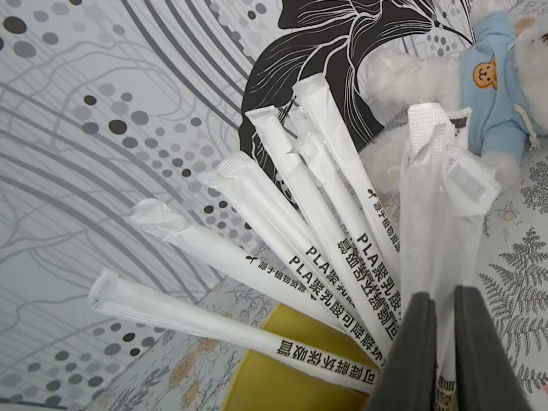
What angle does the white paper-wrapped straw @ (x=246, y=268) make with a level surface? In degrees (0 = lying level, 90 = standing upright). 58 degrees
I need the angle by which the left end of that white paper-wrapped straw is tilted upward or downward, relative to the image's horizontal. 30 degrees up
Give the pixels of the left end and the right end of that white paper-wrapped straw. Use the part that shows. (x=135, y=205) and (x=344, y=324)
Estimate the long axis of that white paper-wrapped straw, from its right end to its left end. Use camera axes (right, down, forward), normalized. (-0.83, -0.55, 0.01)
